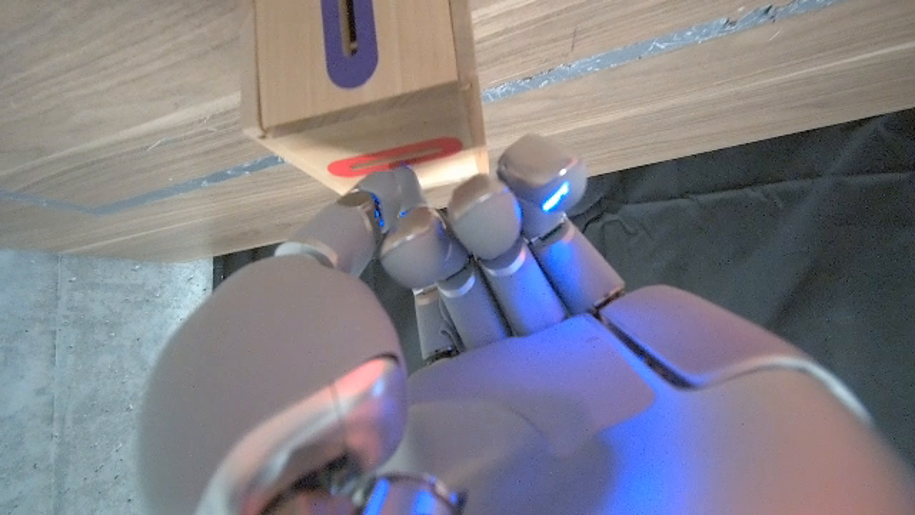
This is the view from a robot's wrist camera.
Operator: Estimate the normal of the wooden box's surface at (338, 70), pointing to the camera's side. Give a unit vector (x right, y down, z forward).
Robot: (-0.15, -0.02, -0.99)
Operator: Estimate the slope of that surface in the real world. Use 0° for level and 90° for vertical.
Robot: 84°
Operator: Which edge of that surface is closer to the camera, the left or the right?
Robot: right
